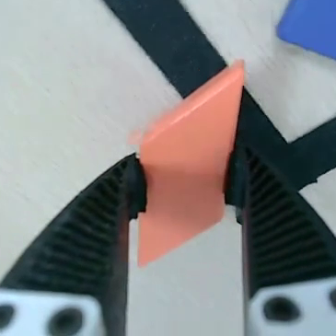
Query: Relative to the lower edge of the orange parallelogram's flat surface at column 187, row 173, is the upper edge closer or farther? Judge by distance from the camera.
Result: Closer
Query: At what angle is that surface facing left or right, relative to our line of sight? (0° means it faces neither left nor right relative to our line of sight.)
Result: 4° right
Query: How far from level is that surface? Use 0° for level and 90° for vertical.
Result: 7°
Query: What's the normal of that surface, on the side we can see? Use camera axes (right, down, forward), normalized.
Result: (0.02, 0.61, -0.80)
